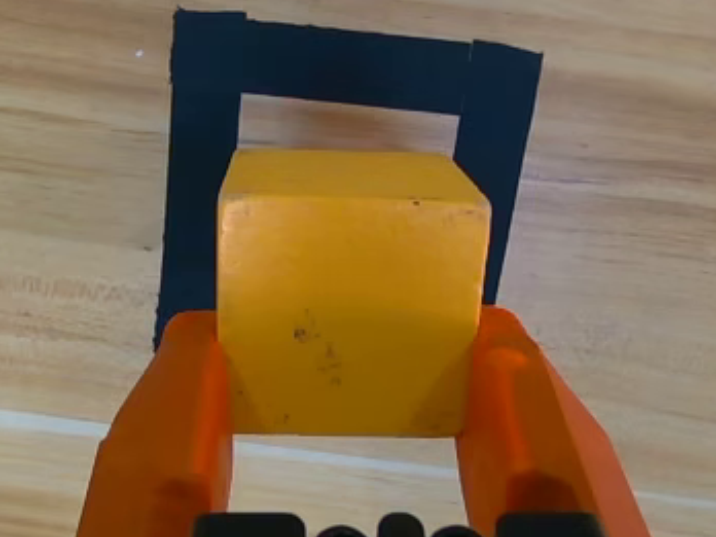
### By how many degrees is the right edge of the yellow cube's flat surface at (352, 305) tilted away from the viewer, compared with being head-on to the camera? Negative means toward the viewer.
2

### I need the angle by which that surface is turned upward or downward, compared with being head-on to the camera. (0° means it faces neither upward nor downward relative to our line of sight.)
Down by 21 deg

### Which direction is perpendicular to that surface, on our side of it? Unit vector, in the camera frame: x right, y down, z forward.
x=0.05, y=0.32, z=-0.95

